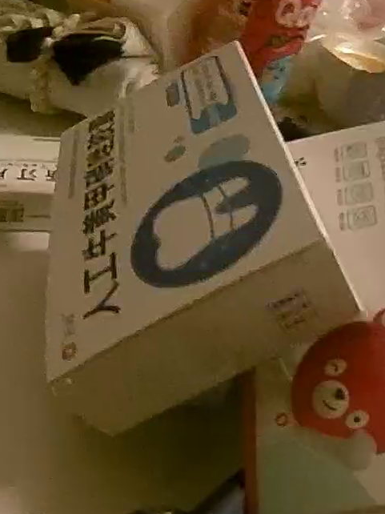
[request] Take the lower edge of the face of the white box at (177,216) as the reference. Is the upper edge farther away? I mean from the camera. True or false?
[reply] true
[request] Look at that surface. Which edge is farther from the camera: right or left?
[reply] left
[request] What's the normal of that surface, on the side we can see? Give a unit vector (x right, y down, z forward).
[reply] [-0.52, -0.53, -0.66]
